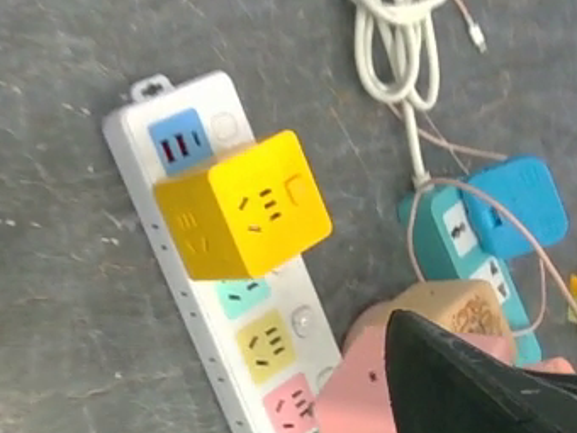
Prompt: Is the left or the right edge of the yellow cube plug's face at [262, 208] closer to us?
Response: The left edge

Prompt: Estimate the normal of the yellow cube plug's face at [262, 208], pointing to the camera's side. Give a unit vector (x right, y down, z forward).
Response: [0.60, -0.10, -0.79]

